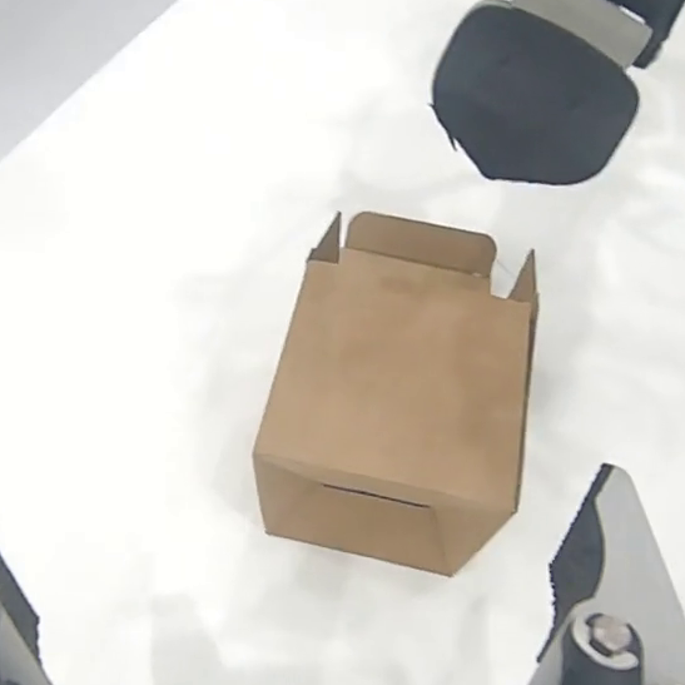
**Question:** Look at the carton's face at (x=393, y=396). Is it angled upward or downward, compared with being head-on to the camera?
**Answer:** up

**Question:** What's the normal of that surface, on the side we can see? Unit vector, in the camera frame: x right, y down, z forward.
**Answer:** [0.07, -0.57, -0.82]

